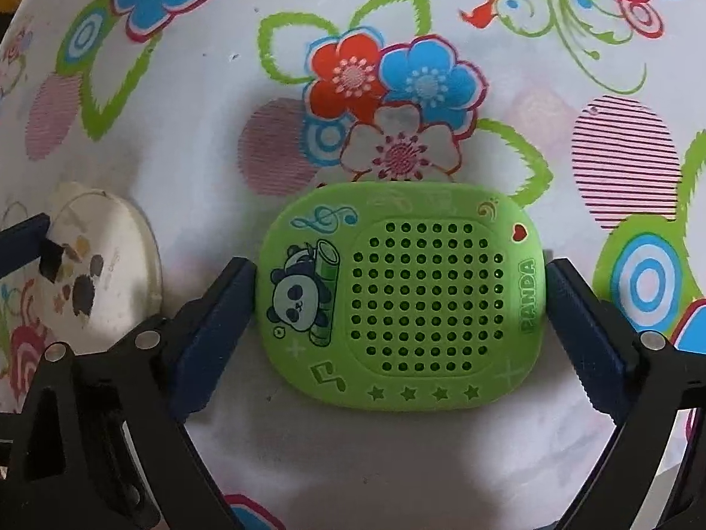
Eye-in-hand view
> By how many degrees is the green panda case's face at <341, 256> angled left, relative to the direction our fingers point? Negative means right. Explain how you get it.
Normal (right, down, forward): x=-0.12, y=-0.07, z=-0.99
Fingers: x=0.12, y=-0.51, z=0.85
Result: 0
